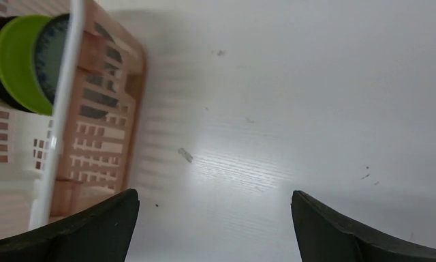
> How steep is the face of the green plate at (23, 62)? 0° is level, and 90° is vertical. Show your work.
Normal (right, down, forward): x=0.85, y=0.10, z=-0.52
Up: x=-0.38, y=-0.16, z=-0.91
Result: 82°
